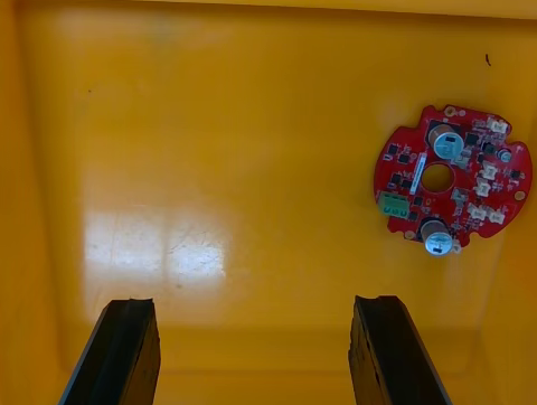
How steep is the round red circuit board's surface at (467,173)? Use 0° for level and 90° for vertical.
10°
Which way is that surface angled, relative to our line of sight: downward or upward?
downward
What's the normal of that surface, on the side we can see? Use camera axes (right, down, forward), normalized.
(-0.14, 0.48, -0.87)
